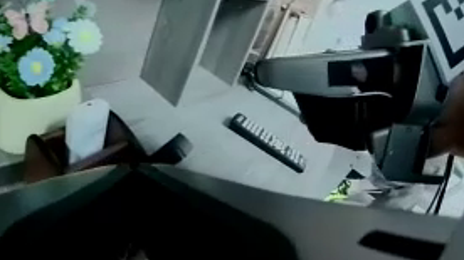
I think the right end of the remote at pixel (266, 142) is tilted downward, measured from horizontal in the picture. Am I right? yep
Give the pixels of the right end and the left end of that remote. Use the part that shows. (306, 167) and (228, 117)
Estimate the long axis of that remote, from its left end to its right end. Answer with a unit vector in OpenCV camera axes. x=0.83, y=0.56, z=-0.04
